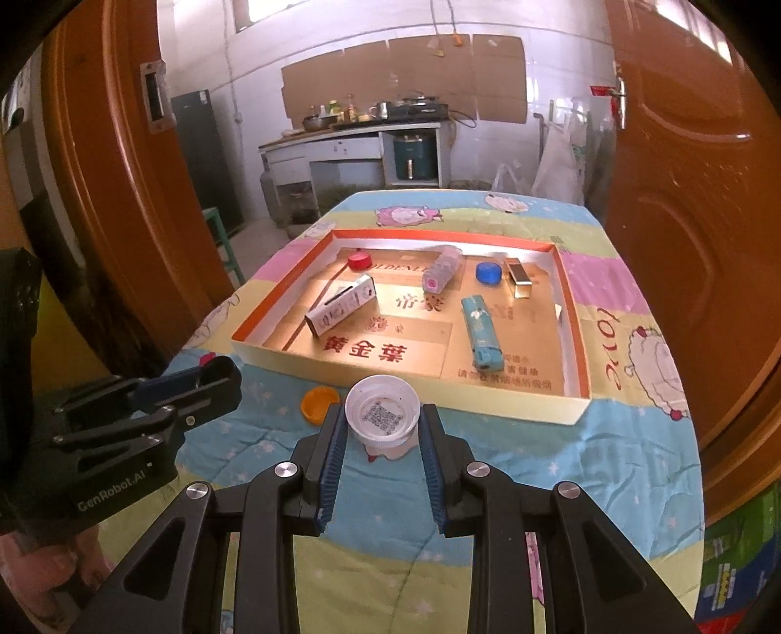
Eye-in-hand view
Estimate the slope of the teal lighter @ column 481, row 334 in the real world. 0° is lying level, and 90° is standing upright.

3 deg.

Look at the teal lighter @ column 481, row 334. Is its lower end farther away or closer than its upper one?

Closer.

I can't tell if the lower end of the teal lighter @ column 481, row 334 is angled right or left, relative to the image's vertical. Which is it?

Right.

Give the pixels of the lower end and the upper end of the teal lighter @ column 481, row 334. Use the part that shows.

column 491, row 373 and column 470, row 295

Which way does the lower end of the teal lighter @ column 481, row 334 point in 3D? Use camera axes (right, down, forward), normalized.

x=0.00, y=0.68, z=-0.73

